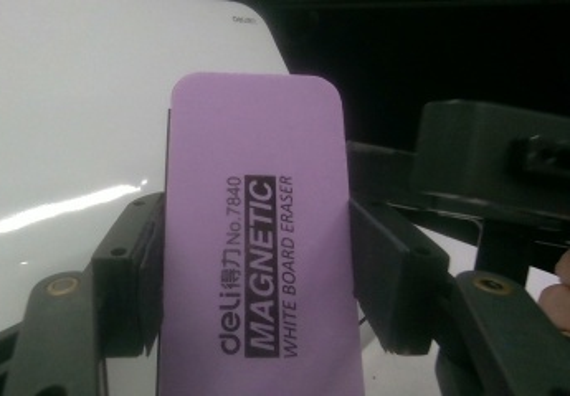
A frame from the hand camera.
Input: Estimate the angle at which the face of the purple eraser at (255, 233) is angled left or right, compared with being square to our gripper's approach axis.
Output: 0 degrees.
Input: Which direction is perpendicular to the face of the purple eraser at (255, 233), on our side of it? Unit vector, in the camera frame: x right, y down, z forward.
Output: x=0.18, y=-0.21, z=-0.96
